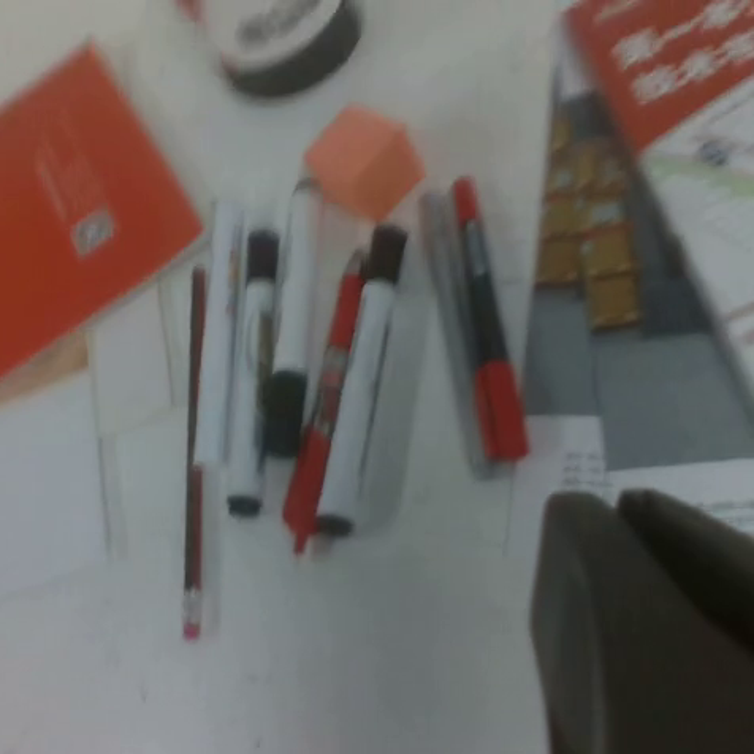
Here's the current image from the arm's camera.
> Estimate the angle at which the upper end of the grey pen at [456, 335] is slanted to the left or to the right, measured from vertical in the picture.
9 deg left
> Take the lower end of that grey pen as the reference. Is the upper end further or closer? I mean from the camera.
Further
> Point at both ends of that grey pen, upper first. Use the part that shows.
[434, 191] and [479, 478]
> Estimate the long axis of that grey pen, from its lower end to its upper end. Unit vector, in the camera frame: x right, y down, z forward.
x=-0.09, y=-0.85, z=0.51
